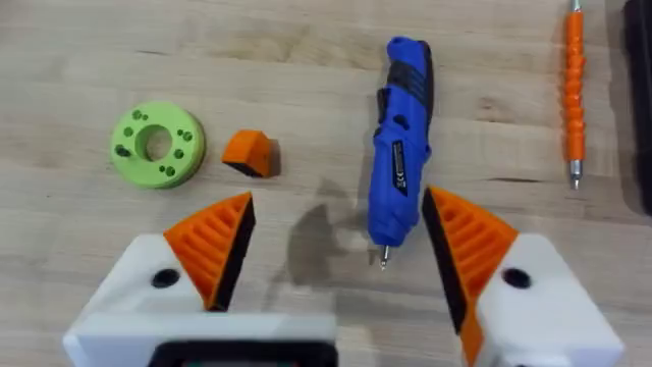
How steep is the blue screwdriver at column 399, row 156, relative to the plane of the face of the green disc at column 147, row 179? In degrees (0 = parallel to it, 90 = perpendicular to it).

3°

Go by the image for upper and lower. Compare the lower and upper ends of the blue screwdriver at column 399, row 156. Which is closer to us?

the lower end

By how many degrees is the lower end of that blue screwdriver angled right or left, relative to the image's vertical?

left by 8°

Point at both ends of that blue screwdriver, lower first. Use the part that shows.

column 383, row 269 and column 417, row 37

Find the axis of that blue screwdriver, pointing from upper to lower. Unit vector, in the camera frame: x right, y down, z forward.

[-0.18, 0.97, -0.17]

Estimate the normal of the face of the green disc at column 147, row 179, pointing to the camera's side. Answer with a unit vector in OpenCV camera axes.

[-0.04, -0.13, -0.99]

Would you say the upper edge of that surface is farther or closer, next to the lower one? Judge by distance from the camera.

farther

